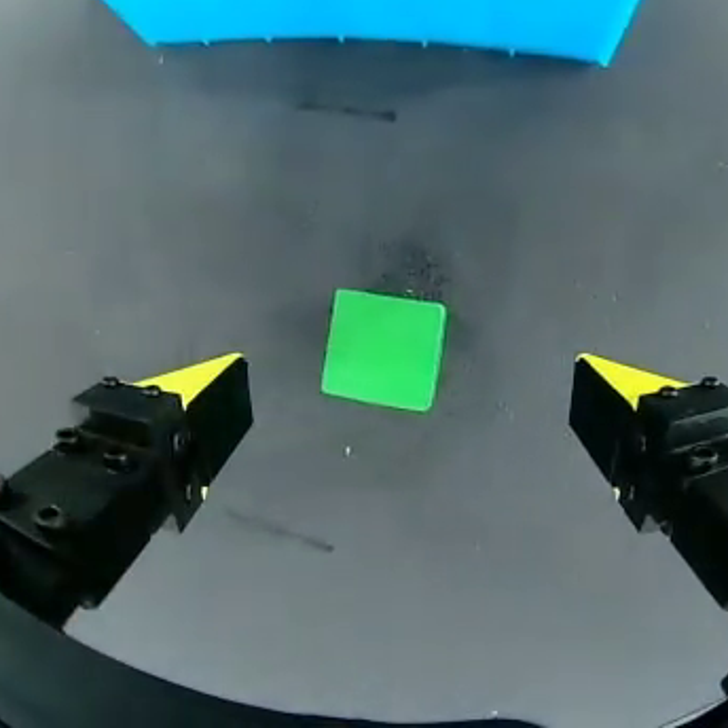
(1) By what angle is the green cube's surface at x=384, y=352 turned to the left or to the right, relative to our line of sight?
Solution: Left by 9°
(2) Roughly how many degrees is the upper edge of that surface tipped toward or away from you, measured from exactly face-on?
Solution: Toward by 4°
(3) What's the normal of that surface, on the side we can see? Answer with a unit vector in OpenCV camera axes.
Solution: [-0.19, 0.10, -0.98]
